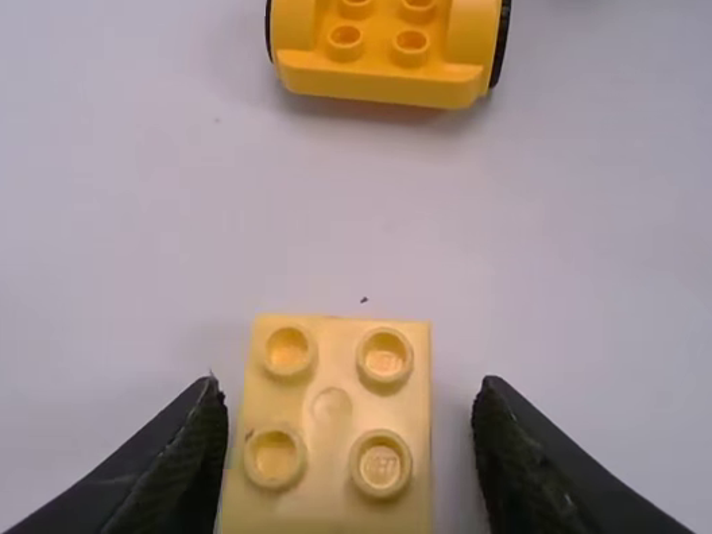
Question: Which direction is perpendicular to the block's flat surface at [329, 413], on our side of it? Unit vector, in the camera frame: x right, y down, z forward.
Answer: x=-0.04, y=-0.41, z=-0.91

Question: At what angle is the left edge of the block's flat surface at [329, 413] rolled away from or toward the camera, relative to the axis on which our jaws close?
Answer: 3 degrees away

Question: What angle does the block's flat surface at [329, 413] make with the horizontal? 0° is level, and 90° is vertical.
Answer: 2 degrees

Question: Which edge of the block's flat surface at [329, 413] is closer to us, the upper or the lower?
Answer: lower

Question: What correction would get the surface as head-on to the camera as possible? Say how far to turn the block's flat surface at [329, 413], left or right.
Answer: turn it 5 degrees right

